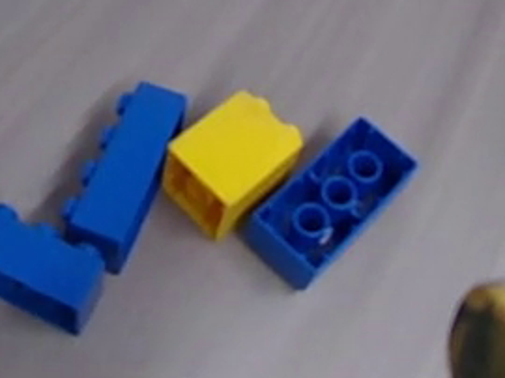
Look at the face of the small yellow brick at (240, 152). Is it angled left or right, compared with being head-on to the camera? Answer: right
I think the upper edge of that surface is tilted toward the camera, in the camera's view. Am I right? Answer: nope
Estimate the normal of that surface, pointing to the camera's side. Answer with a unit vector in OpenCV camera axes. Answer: [0.18, -0.43, -0.89]
